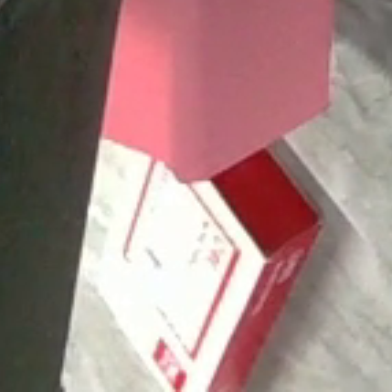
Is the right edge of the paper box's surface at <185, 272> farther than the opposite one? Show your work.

Normal (right, down, forward): x=-0.79, y=0.41, z=-0.45
Result: no

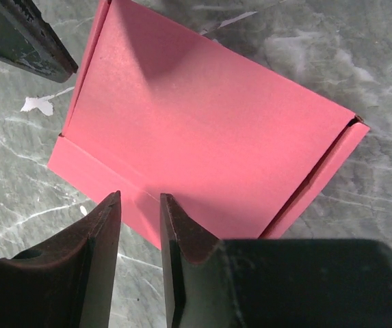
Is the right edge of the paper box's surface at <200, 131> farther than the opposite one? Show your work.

Normal (right, down, forward): x=-0.30, y=0.22, z=-0.93
Result: no

